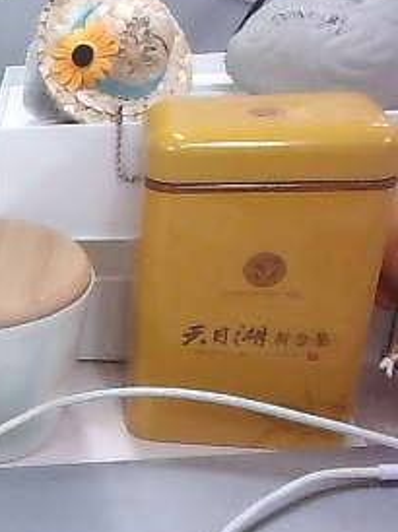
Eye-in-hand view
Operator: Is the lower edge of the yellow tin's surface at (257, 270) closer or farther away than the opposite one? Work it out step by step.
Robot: Normal (right, down, forward): x=0.05, y=0.41, z=-0.91
Result: farther away
